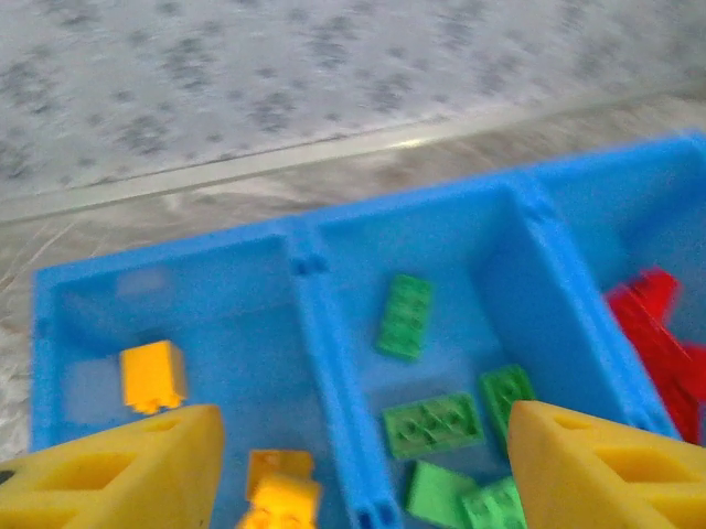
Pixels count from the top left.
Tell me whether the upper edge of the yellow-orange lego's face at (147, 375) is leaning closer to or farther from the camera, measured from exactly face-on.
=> farther
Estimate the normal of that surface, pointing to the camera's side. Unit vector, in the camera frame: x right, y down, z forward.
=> [0.07, -0.40, -0.92]
